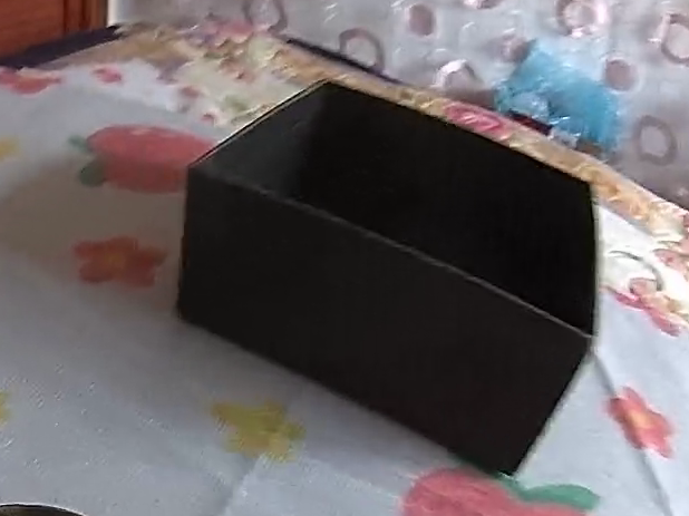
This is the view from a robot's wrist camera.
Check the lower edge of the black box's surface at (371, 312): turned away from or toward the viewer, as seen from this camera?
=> Away from the viewer.
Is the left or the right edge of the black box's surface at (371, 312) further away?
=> The left edge.
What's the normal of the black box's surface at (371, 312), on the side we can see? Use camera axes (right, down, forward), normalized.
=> x=-0.33, y=0.43, z=-0.84
